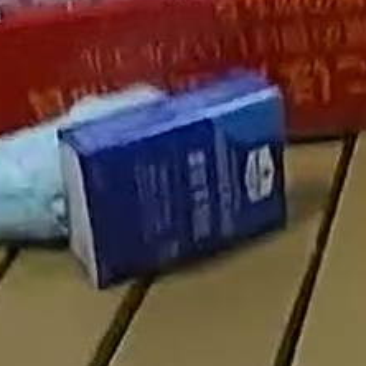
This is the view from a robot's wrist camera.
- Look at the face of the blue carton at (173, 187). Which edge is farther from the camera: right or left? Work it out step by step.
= Normal (right, down, forward): (0.39, 0.37, -0.84)
Result: right
